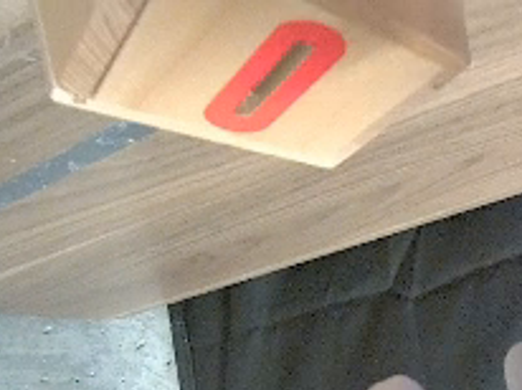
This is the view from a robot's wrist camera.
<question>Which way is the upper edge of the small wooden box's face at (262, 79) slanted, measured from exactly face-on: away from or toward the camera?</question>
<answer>Toward.</answer>
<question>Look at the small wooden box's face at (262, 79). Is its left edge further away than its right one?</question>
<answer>No.</answer>
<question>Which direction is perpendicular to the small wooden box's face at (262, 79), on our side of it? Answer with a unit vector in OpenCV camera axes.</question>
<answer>[0.10, 0.93, -0.36]</answer>
